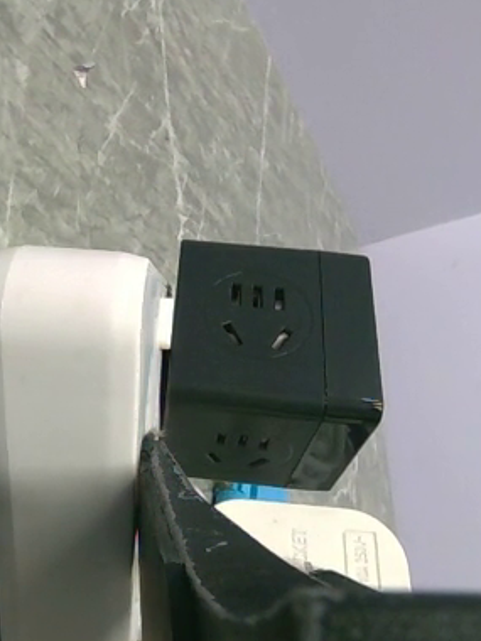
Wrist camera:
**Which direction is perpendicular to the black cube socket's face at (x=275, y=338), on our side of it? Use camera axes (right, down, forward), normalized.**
x=0.18, y=-0.57, z=-0.80

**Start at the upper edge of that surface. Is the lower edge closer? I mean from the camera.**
Yes

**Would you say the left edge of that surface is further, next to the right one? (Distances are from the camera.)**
No

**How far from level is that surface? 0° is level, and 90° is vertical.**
57°

